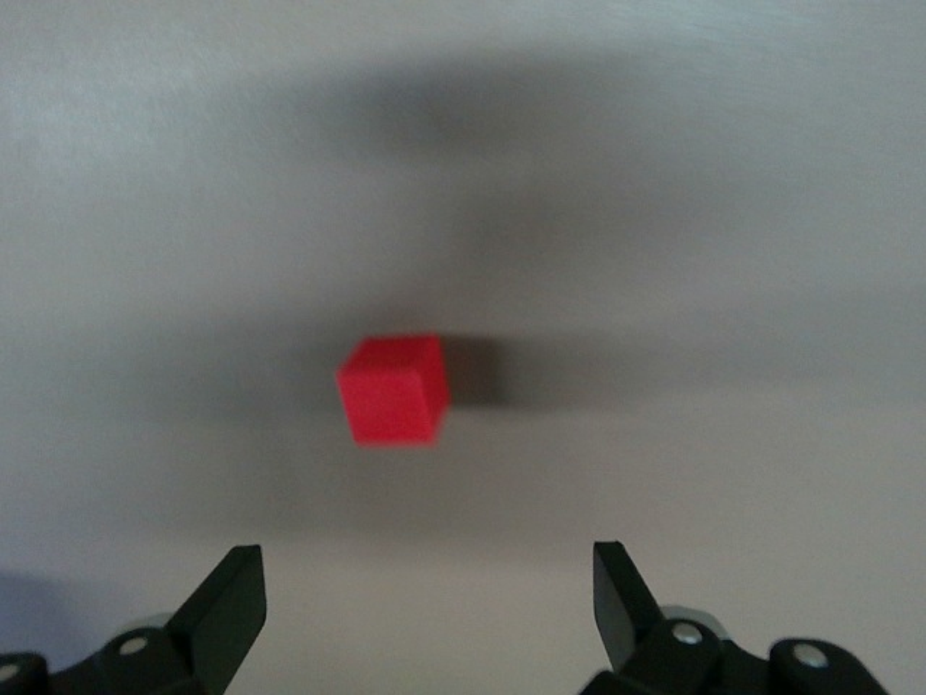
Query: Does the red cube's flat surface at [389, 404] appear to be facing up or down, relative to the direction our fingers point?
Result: Down.
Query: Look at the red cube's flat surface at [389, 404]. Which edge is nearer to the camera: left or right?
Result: Right.
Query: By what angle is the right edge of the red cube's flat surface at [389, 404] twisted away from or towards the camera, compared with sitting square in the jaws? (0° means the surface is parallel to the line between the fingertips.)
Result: Towards by 9 degrees.
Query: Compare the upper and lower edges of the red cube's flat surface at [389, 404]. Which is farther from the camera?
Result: Lower.
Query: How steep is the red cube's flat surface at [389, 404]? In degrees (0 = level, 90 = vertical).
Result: 3 degrees.
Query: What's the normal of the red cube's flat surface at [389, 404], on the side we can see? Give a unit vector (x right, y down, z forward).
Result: x=-0.15, y=0.41, z=-0.90
